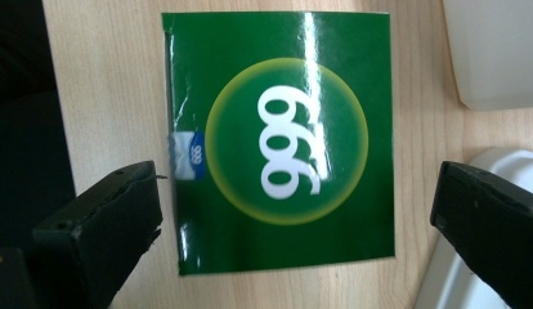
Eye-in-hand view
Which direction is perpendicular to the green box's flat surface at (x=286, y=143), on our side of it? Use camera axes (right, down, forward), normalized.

[0.07, 0.04, -1.00]

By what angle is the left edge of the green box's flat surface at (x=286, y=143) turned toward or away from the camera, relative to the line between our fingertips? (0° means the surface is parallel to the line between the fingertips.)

Toward the camera by 5 deg

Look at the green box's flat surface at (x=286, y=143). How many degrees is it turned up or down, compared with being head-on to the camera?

0 deg

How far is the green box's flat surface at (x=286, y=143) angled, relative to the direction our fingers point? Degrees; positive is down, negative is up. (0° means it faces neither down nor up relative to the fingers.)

-15

